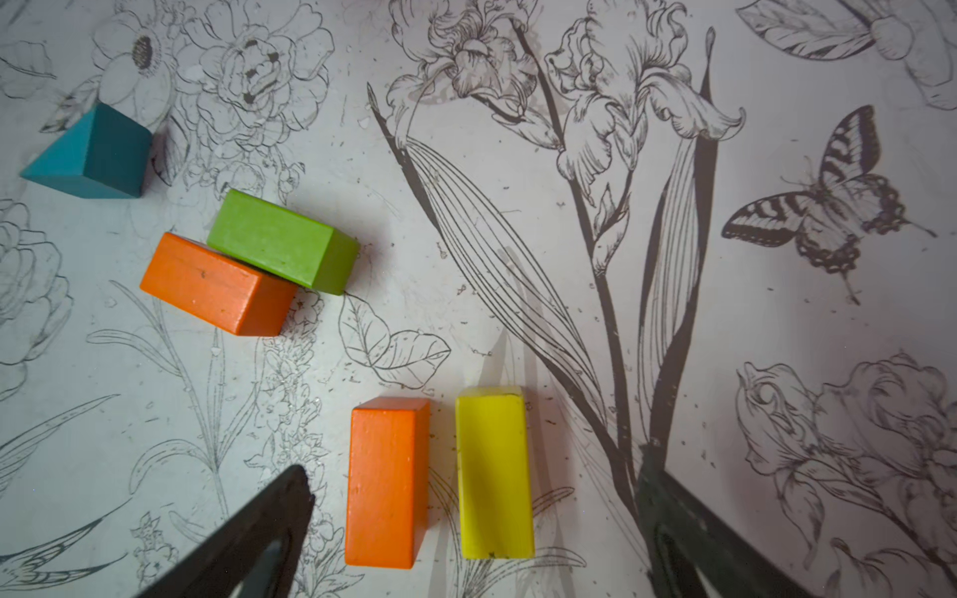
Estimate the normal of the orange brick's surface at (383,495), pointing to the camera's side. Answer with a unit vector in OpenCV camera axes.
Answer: [-0.09, -0.11, -0.99]
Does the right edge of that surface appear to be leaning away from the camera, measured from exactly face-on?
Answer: No
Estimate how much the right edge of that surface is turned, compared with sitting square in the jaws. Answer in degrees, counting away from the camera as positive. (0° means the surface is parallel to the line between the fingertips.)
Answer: -6
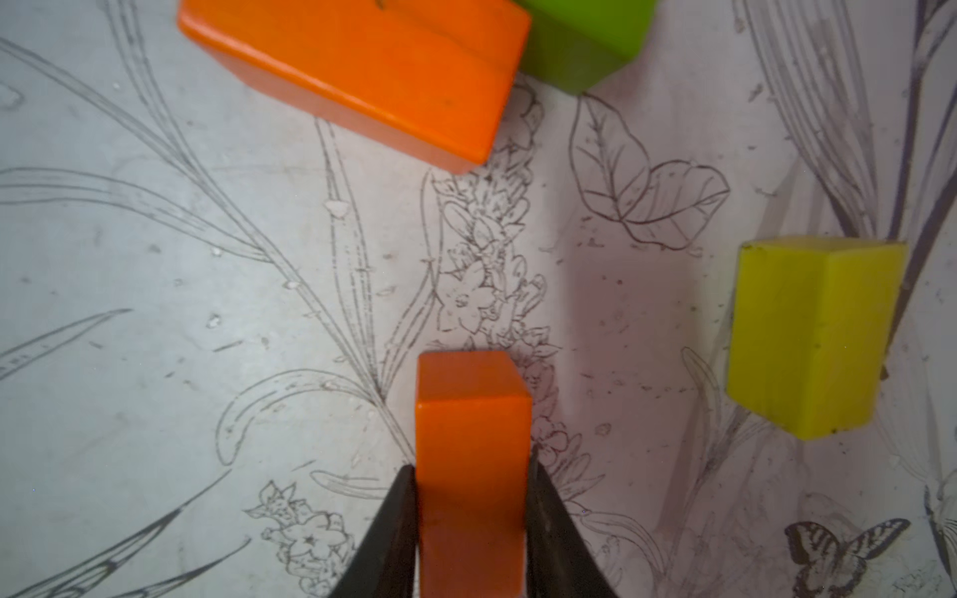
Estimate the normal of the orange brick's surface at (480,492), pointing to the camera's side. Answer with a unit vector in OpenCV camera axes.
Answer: [0.20, 0.22, -0.95]
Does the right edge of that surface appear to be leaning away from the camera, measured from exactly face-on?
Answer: Yes
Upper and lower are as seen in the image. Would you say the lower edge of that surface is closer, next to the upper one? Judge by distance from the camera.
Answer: No
